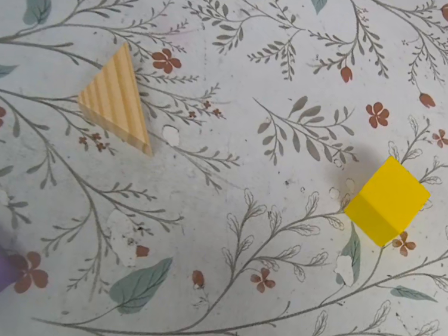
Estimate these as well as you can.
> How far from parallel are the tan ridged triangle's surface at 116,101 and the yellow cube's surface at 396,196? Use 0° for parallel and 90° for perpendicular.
1°
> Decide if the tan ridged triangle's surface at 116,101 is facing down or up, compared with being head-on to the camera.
Up
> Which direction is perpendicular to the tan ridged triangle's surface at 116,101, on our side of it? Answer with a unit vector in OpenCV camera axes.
(0.03, -0.41, -0.91)
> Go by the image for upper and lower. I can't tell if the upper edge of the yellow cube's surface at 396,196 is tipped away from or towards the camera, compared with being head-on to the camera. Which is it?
Away from the camera
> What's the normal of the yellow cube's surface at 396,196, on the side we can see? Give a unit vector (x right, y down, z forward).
(0.00, -0.41, -0.91)
